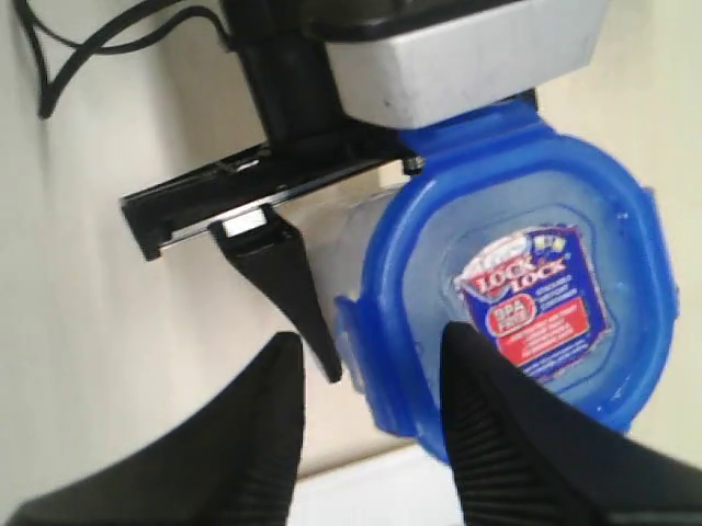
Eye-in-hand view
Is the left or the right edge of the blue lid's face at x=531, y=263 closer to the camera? left
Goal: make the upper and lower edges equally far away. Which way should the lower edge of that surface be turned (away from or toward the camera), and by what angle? turn it toward the camera by 5°
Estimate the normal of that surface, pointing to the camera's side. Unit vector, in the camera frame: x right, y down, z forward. x=0.36, y=0.07, z=-0.93
